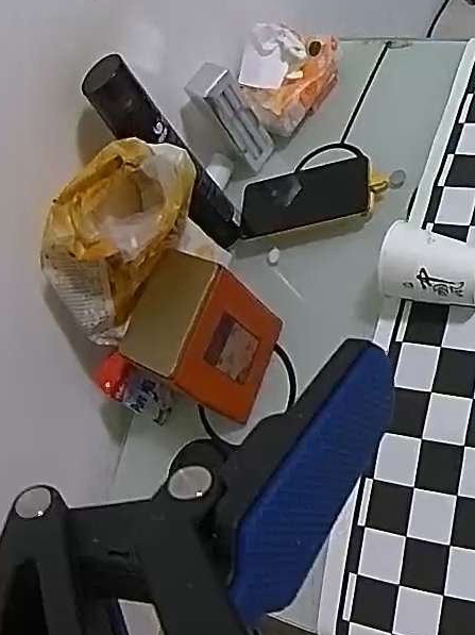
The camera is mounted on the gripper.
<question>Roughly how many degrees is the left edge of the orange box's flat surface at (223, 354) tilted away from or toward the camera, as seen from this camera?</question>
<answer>Toward the camera by 49°</answer>
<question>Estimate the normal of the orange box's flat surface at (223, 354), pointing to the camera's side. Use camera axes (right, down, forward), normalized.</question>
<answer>(0.74, 0.23, -0.64)</answer>
